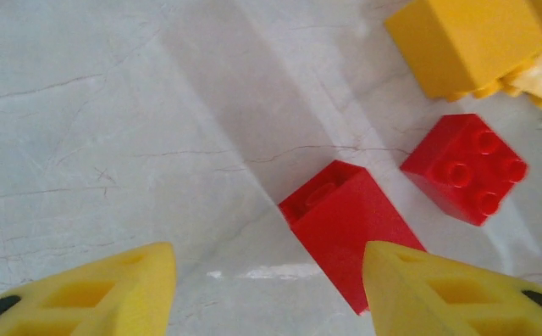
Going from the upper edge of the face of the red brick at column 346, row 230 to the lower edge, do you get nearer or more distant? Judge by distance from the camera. More distant
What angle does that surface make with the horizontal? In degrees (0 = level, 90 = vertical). 2°
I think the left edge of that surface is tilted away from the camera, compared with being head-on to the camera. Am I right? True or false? False
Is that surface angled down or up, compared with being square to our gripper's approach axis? Up
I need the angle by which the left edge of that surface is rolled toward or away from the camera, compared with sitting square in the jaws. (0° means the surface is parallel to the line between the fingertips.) Toward by 4°
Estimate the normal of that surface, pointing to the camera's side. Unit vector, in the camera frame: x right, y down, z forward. x=0.07, y=0.11, z=-0.99
